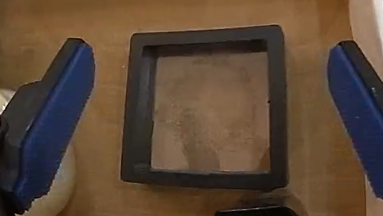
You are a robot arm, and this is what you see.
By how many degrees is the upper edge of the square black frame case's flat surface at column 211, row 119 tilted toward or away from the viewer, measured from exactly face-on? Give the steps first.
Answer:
Normal (right, down, forward): (-0.25, -0.13, -0.96)
Result: Away by 6°
